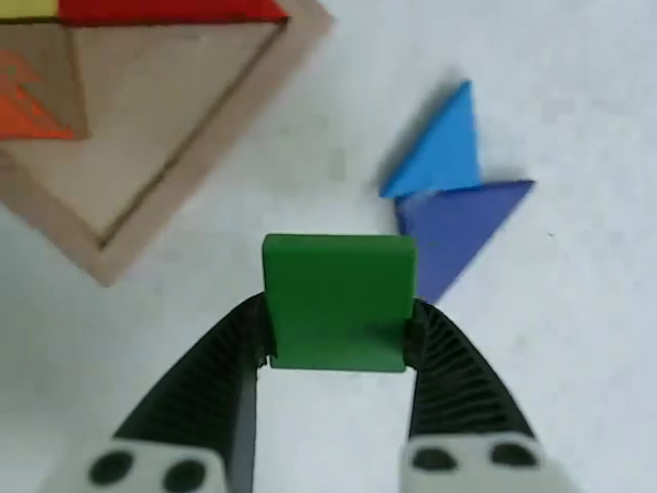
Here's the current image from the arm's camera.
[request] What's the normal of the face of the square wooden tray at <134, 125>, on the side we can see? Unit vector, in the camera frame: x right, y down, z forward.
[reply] (0.00, 0.22, -0.97)
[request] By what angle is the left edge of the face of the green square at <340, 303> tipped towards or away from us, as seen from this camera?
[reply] 1° away
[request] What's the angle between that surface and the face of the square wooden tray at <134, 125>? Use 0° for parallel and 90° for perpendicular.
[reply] 12°
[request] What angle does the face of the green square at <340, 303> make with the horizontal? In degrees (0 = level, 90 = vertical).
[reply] 11°
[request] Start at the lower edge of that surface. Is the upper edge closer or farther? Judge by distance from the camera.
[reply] closer
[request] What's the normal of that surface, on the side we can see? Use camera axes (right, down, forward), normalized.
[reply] (-0.04, 0.42, -0.91)
